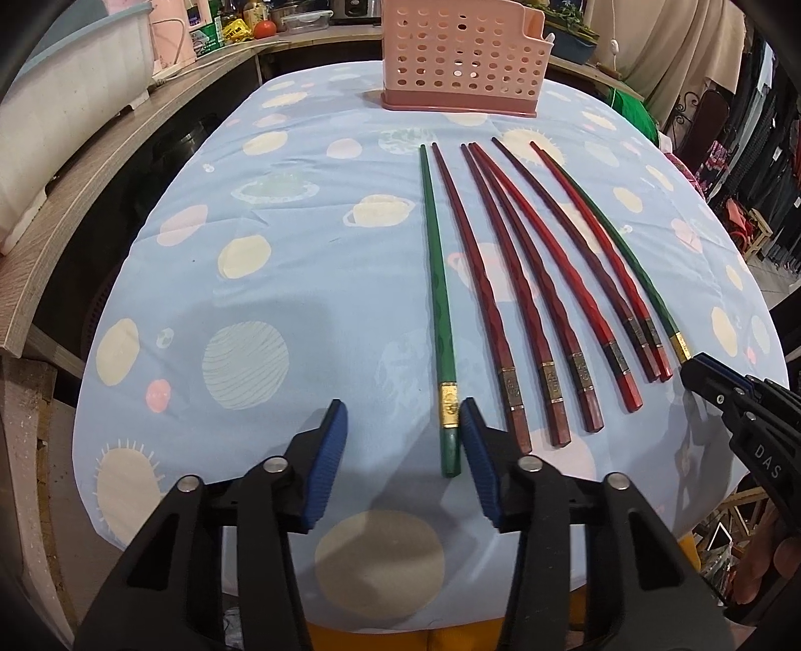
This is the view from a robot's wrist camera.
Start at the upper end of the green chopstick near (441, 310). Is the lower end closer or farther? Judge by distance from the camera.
closer
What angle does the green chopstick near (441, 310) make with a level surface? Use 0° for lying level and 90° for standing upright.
1°
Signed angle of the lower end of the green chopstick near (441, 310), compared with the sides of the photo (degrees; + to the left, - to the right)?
-5
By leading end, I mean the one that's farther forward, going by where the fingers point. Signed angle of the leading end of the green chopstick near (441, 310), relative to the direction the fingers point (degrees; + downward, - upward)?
-46
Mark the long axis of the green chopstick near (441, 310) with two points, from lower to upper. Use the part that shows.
(452, 477) and (421, 145)
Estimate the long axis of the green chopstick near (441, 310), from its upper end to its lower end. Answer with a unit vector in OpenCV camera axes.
(0.01, 0.88, -0.48)
